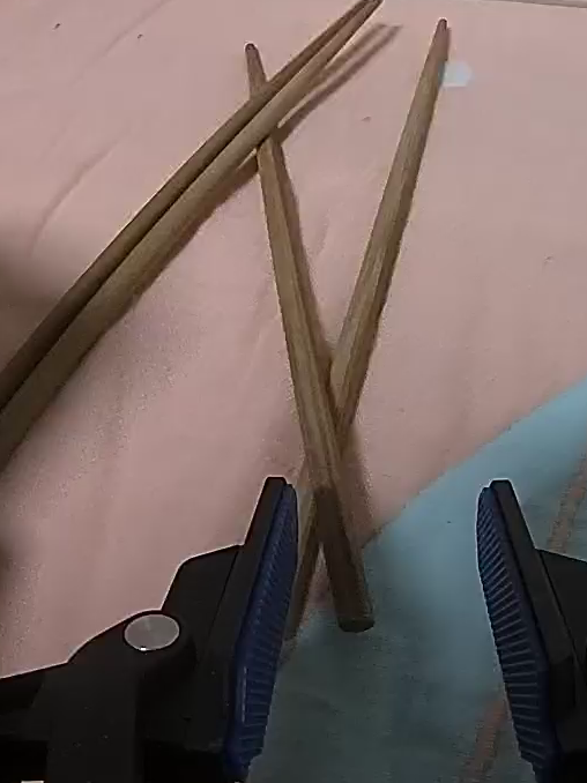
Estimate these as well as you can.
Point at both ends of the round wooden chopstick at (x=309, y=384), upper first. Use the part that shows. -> (x=267, y=136) and (x=358, y=630)
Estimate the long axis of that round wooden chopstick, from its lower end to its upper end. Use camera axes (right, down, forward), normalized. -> x=-0.13, y=-0.82, z=0.56
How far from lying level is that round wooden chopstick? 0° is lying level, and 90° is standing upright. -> 1°
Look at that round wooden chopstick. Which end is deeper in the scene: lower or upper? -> the upper end
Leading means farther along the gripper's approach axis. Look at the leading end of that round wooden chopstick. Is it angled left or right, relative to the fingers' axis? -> left
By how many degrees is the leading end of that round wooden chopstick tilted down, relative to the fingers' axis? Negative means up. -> -36
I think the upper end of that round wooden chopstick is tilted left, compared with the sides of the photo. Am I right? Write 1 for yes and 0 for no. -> 1
